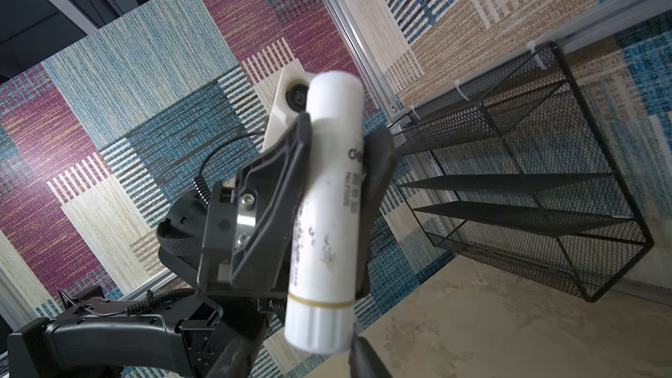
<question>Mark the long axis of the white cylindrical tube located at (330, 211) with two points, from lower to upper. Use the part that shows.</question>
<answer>(318, 353) and (342, 71)</answer>
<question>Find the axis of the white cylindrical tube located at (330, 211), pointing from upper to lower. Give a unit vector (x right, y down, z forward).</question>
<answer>(-0.09, 0.98, -0.18)</answer>
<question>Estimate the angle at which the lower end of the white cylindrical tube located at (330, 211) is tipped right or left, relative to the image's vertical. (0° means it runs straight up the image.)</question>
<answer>5 deg left</answer>
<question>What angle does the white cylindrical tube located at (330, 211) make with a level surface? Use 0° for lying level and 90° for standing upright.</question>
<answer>49 deg</answer>
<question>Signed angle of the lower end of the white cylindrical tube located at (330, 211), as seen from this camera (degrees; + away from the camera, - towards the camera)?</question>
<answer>-7</answer>
